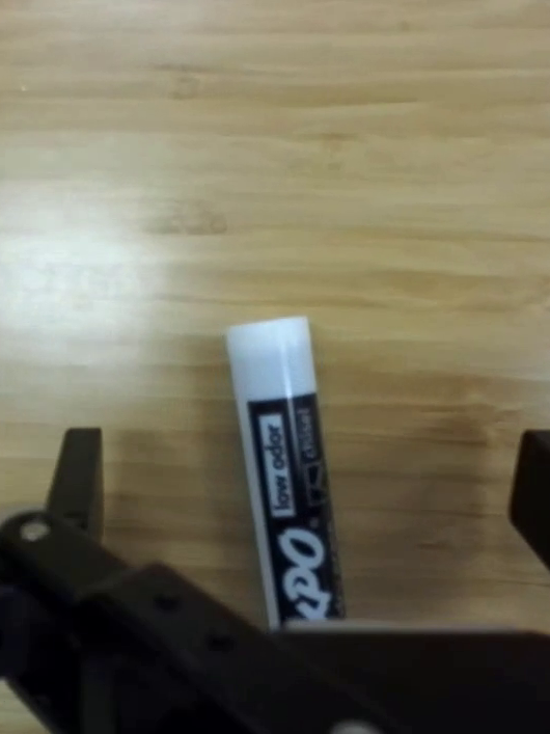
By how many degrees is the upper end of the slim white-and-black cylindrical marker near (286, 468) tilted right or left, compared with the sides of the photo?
7° left
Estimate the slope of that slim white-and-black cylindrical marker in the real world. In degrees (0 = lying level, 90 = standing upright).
2°
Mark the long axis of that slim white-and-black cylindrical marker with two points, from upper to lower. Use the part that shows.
(267, 320) and (306, 626)
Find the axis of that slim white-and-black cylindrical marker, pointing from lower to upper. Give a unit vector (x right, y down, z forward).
[-0.13, -0.99, -0.01]
